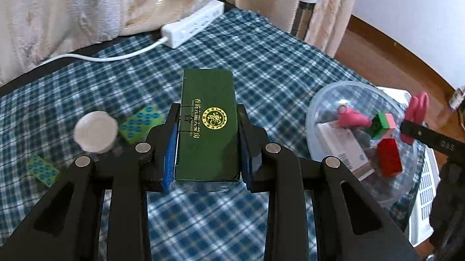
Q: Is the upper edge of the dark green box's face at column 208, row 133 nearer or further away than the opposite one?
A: further away
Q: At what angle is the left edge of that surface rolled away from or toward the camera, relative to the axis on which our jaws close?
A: away from the camera by 1°
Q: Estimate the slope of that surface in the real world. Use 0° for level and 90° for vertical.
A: 9°
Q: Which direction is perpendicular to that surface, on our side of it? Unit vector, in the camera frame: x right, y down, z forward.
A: (0.10, -0.37, -0.92)
